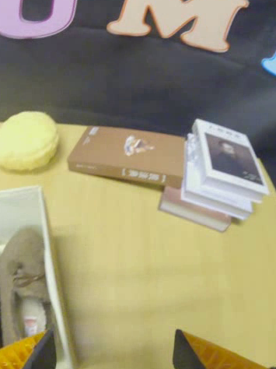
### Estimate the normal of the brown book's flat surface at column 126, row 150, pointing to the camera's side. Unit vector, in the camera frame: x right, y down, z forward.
[0.06, -0.68, -0.73]

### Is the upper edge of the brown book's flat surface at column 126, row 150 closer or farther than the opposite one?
Farther.

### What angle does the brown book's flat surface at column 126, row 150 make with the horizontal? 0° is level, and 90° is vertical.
7 degrees.

